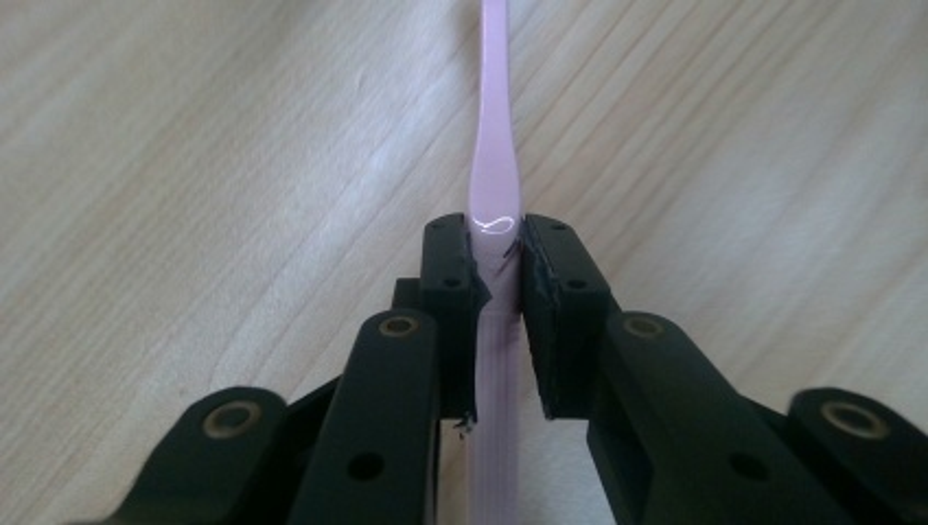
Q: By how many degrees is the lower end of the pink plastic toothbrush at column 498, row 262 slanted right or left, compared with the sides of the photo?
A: Right by 1 deg.
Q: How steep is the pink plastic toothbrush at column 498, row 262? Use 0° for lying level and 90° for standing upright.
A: 10 deg.
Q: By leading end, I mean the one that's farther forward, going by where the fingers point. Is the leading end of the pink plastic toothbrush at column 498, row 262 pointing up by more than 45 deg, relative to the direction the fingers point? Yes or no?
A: Yes.
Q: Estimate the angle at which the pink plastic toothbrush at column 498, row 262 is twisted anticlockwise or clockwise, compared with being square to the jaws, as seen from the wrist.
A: 0 deg.
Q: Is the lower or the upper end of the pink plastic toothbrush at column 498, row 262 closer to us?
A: Lower.
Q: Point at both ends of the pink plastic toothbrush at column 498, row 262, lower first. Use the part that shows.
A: column 501, row 524 and column 494, row 0
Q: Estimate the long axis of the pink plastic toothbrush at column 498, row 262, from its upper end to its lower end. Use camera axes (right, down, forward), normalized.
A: [0.00, 0.99, -0.14]
